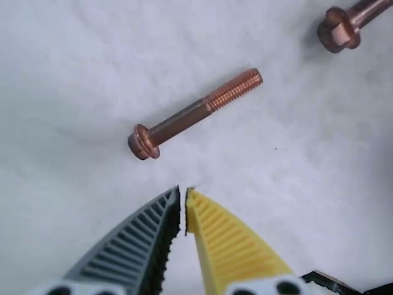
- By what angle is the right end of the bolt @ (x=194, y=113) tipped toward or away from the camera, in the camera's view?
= 7 deg toward.
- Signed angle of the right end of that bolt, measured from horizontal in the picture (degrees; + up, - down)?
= 32
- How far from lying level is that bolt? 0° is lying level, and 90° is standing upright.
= 3 deg.
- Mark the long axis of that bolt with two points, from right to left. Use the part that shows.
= (x=259, y=73) and (x=131, y=151)
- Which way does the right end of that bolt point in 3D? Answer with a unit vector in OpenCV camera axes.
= x=0.85, y=-0.50, z=-0.18
